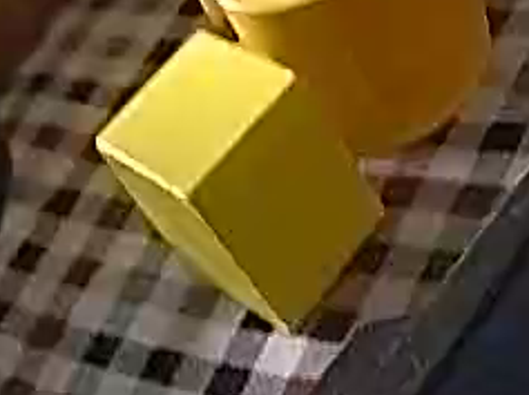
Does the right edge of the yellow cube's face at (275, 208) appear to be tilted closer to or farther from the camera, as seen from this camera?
farther
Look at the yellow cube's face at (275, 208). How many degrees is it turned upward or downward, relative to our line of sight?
17° down
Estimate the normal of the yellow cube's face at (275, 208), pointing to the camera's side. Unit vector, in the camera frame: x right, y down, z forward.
(0.51, 0.25, -0.82)
